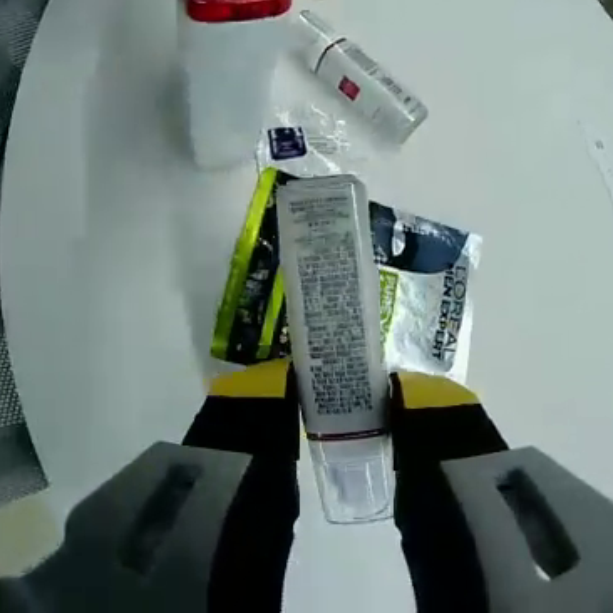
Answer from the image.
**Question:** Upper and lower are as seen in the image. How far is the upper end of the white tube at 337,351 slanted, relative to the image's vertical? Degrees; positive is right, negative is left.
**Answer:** -5

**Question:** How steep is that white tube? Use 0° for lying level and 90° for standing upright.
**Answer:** 8 degrees

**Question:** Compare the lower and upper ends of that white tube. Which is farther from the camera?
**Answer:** Lower

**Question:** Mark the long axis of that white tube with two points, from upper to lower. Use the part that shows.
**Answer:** 323,177 and 355,522

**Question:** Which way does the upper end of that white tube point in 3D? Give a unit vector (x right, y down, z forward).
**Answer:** [-0.08, -0.99, -0.09]

